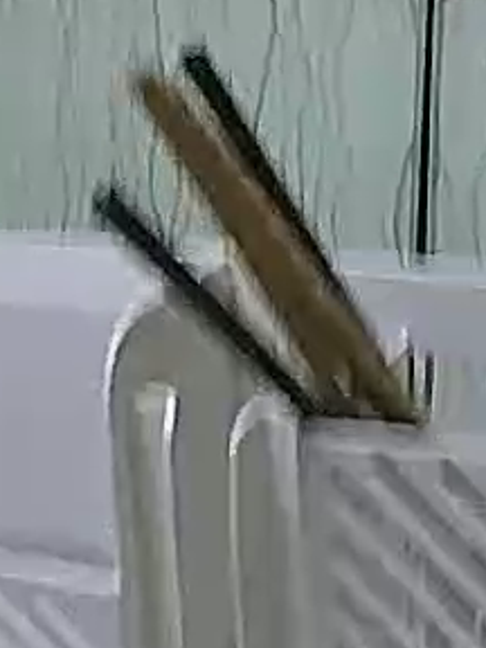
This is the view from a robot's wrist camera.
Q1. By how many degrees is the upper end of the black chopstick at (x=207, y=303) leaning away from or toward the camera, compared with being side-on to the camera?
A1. 26° toward the camera.

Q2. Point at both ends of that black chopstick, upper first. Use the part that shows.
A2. (x=97, y=190) and (x=317, y=418)

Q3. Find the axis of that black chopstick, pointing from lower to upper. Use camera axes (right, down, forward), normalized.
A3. x=-0.61, y=-0.65, z=-0.46

